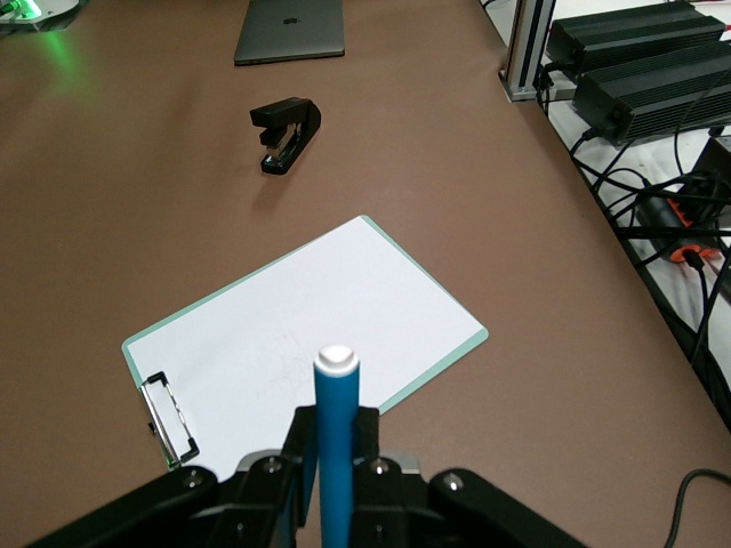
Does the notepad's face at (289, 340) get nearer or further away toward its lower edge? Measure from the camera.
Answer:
nearer
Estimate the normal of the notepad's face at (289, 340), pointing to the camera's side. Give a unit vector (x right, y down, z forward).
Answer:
x=-0.06, y=-0.64, z=-0.77
